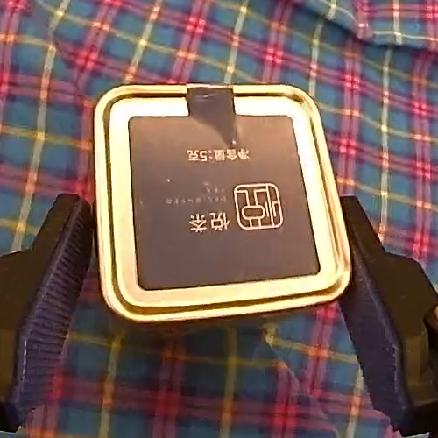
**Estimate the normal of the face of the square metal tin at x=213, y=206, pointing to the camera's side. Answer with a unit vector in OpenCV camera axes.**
(0.12, -0.29, -0.95)

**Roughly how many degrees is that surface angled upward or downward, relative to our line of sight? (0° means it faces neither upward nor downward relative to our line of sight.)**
19° up

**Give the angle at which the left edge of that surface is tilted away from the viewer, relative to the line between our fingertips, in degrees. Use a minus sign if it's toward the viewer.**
-5

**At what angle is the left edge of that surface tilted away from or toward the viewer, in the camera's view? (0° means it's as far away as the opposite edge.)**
7° toward

